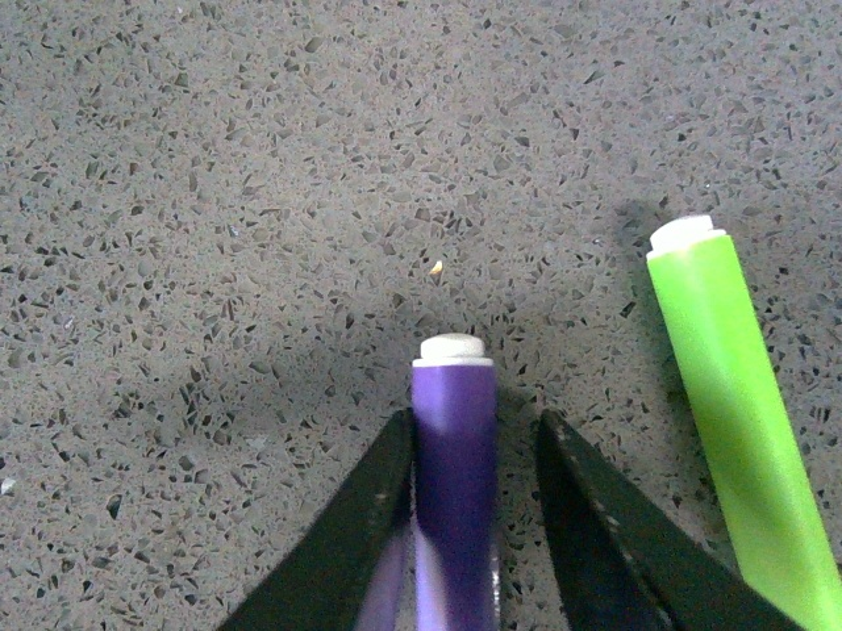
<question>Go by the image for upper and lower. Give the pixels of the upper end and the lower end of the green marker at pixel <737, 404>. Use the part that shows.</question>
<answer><677, 220> and <812, 630></answer>
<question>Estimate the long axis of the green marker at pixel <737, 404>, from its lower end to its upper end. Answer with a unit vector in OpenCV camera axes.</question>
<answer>x=-0.24, y=-0.96, z=0.15</answer>
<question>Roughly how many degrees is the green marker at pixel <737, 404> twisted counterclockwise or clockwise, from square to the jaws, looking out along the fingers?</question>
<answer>19° counterclockwise</answer>
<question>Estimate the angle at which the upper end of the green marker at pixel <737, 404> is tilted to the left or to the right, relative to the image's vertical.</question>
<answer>18° to the left</answer>
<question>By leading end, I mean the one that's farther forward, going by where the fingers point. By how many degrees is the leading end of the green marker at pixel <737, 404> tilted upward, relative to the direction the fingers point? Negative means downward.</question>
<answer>51</answer>
